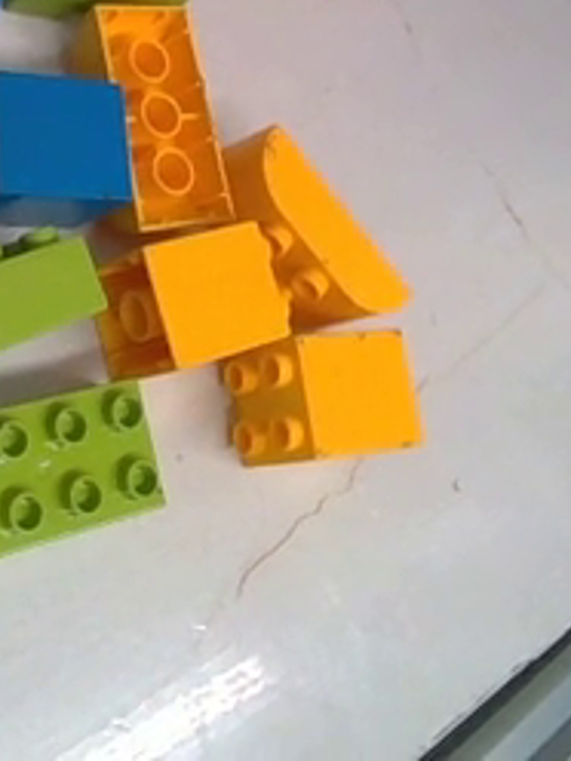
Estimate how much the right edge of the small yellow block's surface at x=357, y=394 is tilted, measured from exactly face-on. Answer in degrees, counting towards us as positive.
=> -41
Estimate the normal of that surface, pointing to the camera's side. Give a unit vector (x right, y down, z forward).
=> [0.61, -0.12, -0.78]
